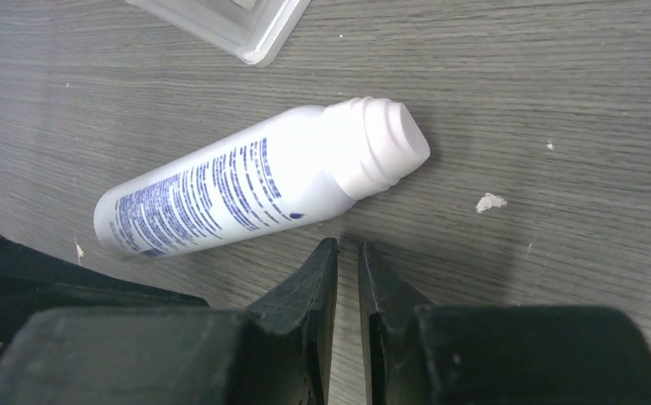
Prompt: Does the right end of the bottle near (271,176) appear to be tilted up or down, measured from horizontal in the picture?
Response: Up.

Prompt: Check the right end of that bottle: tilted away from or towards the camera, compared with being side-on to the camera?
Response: Towards.

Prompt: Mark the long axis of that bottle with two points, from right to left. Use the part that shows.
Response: (421,124) and (98,238)

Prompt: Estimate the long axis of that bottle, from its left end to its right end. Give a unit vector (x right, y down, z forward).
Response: x=0.85, y=-0.25, z=-0.46

